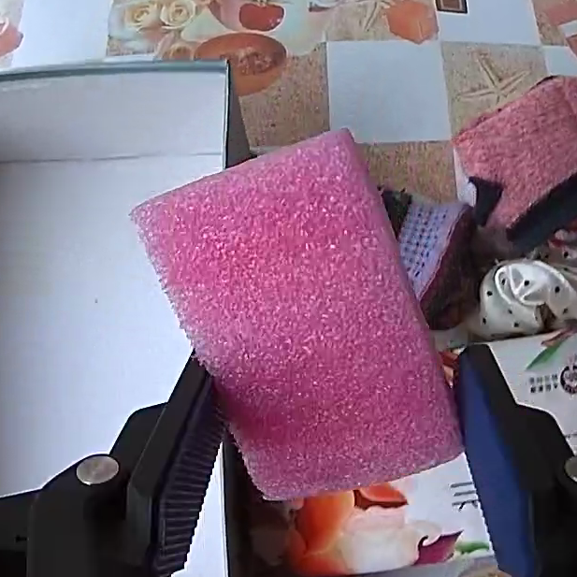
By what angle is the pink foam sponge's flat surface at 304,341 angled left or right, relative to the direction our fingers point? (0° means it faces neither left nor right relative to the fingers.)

Left by 1°.

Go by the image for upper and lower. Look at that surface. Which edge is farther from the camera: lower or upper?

The lower edge.

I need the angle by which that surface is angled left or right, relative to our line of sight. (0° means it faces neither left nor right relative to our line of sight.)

Left by 4°.

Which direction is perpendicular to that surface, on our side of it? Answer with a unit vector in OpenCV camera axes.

[-0.09, 0.25, -0.96]

